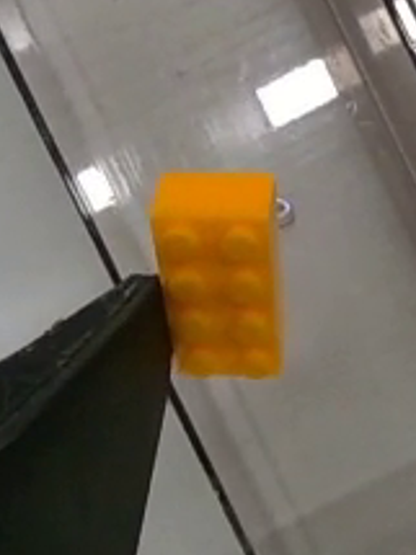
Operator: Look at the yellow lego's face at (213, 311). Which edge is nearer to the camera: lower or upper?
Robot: upper
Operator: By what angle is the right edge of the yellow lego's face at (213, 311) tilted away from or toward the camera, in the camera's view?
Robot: toward by 5 deg
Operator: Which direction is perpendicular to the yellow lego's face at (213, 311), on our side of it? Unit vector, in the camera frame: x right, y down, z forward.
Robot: [-0.08, 0.53, -0.84]
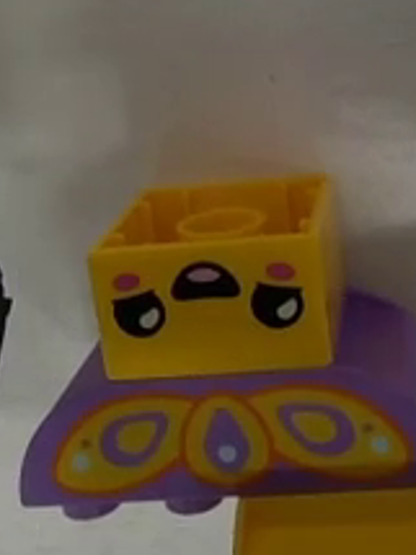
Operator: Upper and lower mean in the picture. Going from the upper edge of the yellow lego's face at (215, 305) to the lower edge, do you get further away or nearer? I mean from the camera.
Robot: further away
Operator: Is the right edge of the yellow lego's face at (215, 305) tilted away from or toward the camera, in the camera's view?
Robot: toward
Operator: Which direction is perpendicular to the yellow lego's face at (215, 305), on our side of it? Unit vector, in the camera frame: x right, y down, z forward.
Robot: [-0.16, 0.37, -0.92]
